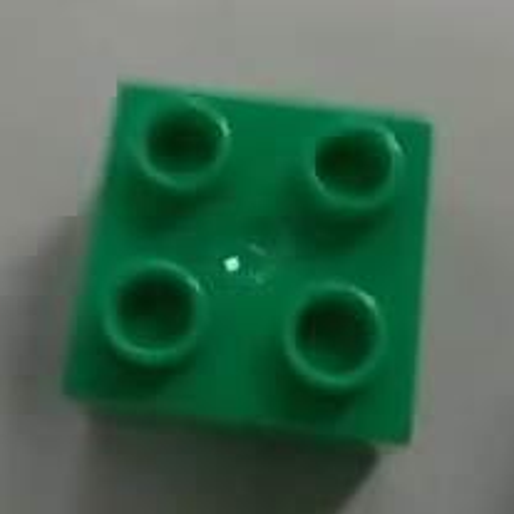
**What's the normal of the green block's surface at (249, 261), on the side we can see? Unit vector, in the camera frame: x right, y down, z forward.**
[0.00, -0.24, -0.97]

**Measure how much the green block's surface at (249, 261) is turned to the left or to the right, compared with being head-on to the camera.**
0 degrees

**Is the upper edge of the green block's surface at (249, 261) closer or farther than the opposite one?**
farther

